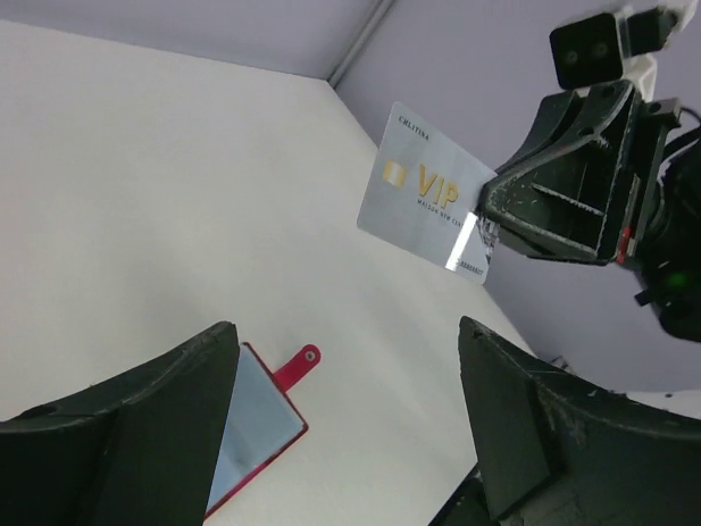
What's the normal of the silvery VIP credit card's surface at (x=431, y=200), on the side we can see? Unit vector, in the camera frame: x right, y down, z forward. [0.57, 0.13, -0.81]
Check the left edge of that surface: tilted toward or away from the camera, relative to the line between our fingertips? Toward
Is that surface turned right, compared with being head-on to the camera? Yes
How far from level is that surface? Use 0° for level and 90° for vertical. 44 deg
